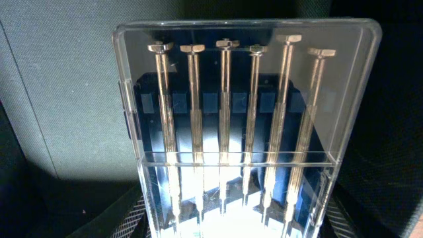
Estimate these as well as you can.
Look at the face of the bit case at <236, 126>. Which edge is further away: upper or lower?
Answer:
The lower edge
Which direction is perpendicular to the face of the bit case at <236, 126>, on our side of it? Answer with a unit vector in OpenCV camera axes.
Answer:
(-0.04, 0.35, -0.94)
